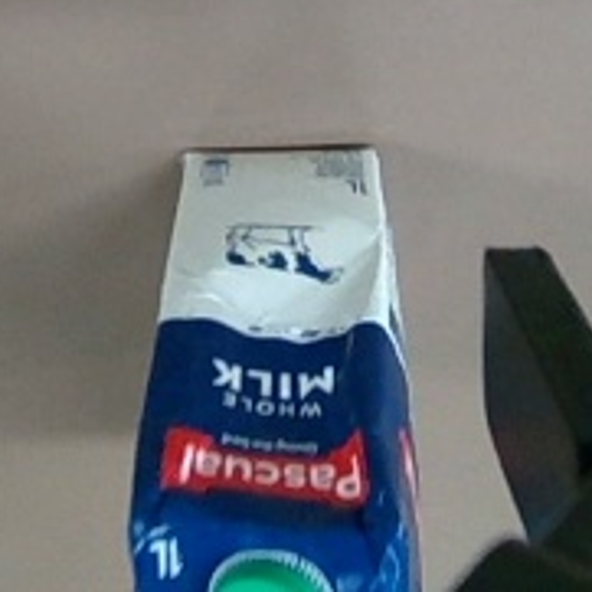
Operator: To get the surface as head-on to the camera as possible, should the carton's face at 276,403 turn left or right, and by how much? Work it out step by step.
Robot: Normal (right, down, forward): [0.01, -0.78, -0.62]
Result: 0 degrees
